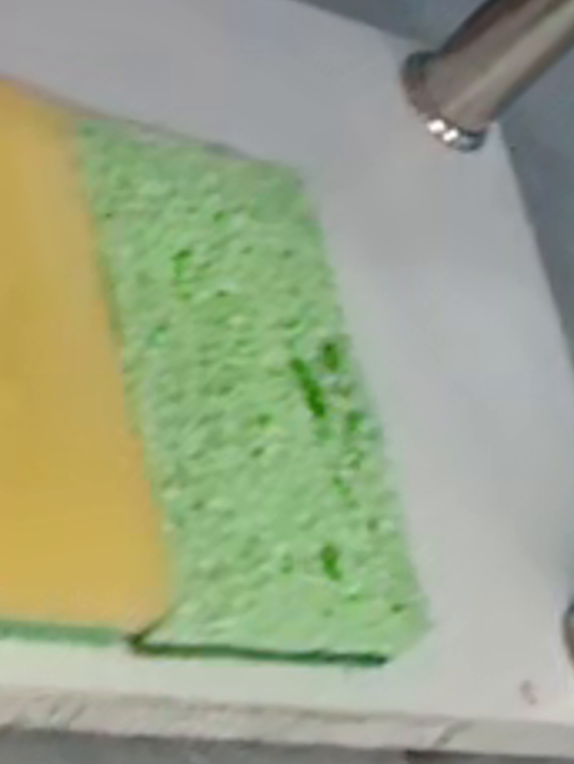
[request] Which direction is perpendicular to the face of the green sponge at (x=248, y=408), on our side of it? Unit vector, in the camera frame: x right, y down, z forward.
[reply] [0.61, -0.49, -0.62]
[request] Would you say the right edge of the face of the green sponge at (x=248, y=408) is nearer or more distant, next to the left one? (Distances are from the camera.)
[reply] More distant
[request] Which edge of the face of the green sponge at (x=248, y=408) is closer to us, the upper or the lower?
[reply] Lower
